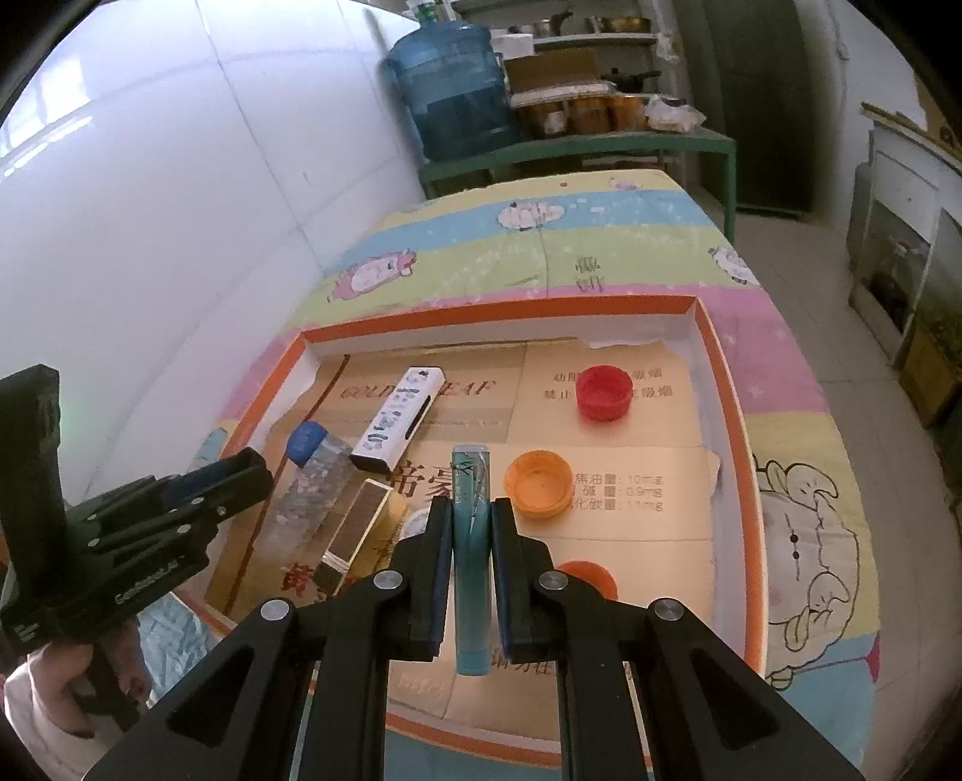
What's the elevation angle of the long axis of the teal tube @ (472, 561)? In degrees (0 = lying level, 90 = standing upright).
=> 21°.
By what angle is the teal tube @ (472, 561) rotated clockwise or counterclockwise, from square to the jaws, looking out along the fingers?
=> 0°.
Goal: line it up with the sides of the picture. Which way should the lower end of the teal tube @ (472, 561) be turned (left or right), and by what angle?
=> 0°.
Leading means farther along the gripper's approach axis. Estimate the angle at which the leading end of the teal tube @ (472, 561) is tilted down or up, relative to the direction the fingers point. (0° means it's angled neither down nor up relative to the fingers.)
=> Up by 55°.
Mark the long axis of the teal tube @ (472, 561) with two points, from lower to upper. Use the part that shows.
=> (472, 675) and (472, 445)
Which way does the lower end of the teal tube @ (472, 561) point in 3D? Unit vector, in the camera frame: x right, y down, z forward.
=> [0.01, 0.92, -0.40]
